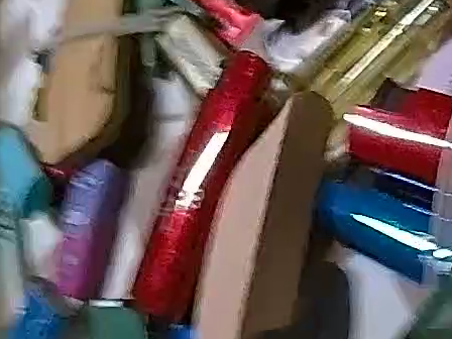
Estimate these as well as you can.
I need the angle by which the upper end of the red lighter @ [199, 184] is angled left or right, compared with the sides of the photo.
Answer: right by 21 degrees
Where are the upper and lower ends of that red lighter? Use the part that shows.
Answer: [254, 54] and [152, 318]
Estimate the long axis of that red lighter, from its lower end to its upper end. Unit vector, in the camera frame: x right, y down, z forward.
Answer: x=0.38, y=-0.92, z=0.03
